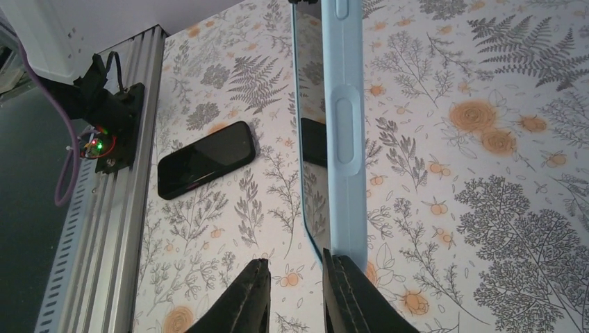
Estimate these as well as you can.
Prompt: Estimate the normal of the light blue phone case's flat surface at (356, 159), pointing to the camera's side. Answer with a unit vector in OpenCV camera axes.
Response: x=0.15, y=0.10, z=-0.98

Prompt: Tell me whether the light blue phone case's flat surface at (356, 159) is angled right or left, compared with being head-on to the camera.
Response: Right.

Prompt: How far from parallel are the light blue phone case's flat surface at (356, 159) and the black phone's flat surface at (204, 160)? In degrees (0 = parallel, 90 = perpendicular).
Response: 45°.

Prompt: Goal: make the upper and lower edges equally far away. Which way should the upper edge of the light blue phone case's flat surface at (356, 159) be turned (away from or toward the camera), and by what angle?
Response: Turn it away from the camera by 5°.

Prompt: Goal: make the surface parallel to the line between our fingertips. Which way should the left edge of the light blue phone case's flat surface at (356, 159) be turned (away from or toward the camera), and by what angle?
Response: Turn it away from the camera by 11°.

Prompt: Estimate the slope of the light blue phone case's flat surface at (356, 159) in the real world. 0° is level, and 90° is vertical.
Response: 46°.

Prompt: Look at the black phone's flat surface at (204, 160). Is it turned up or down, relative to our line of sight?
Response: Up.

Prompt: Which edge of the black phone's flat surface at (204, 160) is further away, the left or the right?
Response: The left edge.

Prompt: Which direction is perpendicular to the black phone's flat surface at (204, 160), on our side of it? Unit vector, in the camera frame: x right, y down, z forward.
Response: x=-0.32, y=-0.48, z=-0.82

